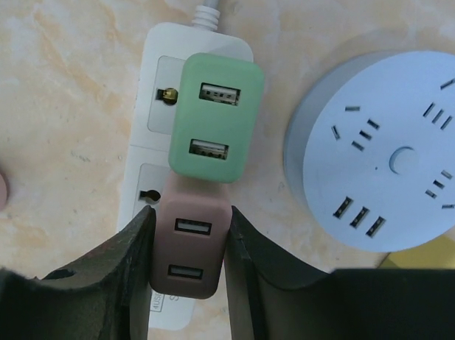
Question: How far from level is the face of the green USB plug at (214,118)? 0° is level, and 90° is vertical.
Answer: 7 deg.

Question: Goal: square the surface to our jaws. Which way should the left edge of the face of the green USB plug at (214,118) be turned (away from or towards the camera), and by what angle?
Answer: Turn it 3 deg towards the camera.

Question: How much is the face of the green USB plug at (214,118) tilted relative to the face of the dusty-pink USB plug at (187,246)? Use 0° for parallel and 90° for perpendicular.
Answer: 2 deg.

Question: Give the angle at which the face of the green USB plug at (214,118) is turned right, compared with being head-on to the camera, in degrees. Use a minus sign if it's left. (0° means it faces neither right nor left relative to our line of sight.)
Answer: 0

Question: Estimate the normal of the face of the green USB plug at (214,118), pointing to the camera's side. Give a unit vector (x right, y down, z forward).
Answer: [0.04, 0.29, -0.96]

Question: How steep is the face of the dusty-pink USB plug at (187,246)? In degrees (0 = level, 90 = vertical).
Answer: 7 deg.

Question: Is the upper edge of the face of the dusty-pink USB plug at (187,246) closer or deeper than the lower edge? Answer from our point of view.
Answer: Closer.

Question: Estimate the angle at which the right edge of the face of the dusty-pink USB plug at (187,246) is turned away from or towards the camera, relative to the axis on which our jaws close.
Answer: 2 deg towards the camera.

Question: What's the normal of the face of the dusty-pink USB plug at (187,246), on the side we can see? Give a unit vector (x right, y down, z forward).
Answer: [0.05, 0.26, -0.96]

